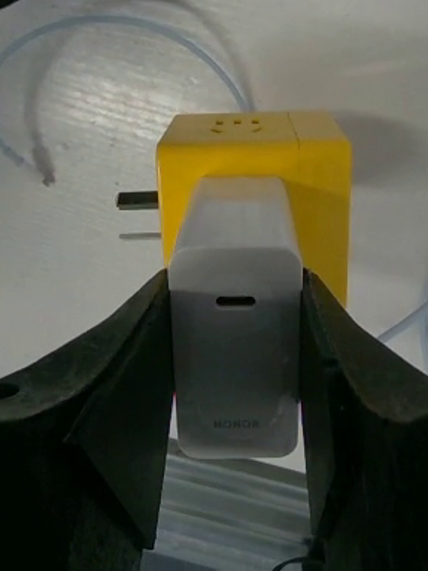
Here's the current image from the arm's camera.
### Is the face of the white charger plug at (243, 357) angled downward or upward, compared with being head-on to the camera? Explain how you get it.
Normal (right, down, forward): [-0.05, 0.42, -0.91]
Result: downward

